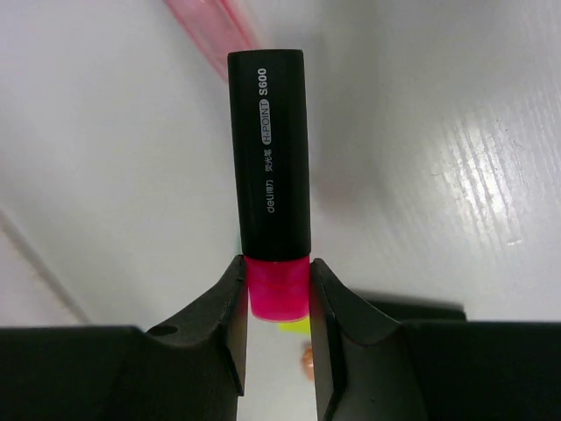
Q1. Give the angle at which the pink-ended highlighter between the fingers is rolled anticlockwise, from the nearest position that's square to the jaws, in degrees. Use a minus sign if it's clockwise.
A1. 3

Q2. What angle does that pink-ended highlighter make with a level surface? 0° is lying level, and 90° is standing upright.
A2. 3°

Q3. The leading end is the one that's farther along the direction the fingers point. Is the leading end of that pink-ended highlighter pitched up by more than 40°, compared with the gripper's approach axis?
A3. yes

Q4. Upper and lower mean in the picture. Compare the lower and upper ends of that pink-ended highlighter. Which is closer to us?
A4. upper

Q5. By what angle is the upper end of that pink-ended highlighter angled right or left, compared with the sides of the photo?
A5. left by 4°

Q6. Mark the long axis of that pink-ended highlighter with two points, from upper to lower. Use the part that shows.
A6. column 263, row 49 and column 283, row 321

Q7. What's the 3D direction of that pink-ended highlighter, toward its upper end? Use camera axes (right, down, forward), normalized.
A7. [-0.06, -0.92, -0.38]

